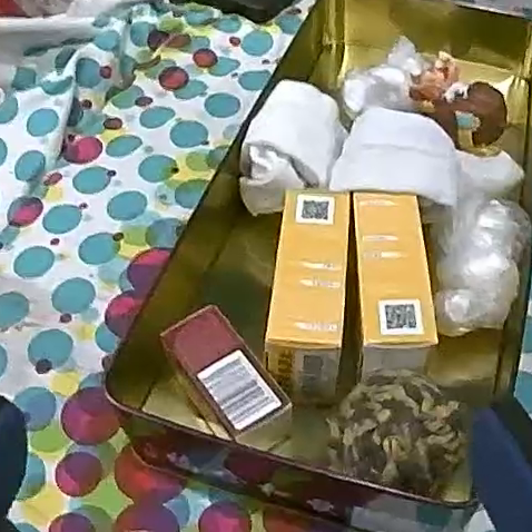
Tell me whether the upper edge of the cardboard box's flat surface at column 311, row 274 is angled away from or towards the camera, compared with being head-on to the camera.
Away.
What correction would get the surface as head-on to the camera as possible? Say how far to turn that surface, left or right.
0°.
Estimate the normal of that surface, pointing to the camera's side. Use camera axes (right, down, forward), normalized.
[-0.05, -0.63, -0.78]
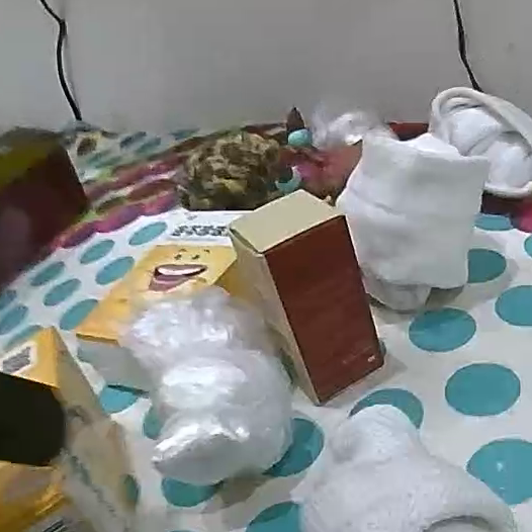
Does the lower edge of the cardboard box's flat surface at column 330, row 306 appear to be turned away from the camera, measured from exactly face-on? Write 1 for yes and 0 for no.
1
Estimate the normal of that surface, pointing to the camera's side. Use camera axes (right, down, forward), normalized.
[0.38, 0.35, -0.86]
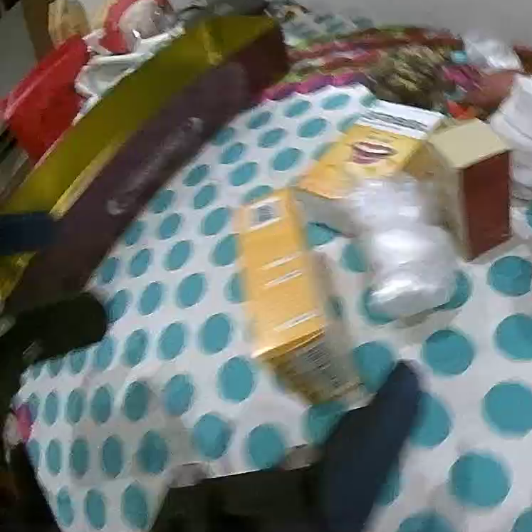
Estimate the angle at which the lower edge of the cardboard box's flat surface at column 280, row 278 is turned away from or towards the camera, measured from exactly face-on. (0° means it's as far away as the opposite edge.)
39° towards.
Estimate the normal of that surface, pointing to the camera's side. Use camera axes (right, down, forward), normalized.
[-0.40, -0.60, -0.69]
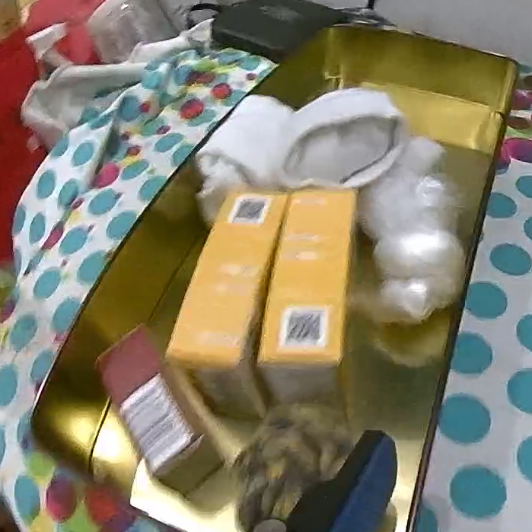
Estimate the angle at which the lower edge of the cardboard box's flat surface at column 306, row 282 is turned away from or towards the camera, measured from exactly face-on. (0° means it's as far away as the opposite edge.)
37° towards.
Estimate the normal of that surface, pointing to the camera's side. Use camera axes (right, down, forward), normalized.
[-0.19, -0.63, -0.75]
